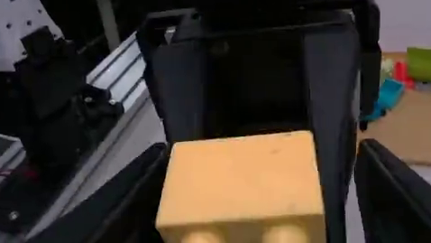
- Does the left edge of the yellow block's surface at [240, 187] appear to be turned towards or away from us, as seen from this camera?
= away
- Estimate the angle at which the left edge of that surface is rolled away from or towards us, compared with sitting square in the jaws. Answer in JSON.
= {"direction": "away", "degrees": 6}
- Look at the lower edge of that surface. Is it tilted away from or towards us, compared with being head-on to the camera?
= towards
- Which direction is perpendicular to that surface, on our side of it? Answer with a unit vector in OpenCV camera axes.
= x=-0.21, y=-0.61, z=-0.76
